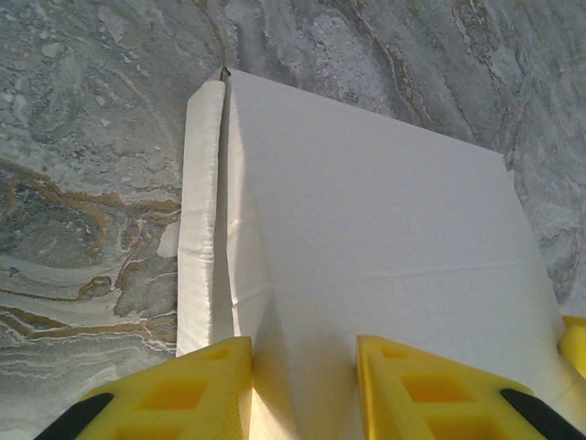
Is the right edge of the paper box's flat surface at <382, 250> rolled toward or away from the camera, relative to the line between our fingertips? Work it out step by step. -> Normal (right, down, forward): (0.56, -0.32, -0.77)
Line between the fingertips: (1.00, 0.00, -0.03)
Result: Away
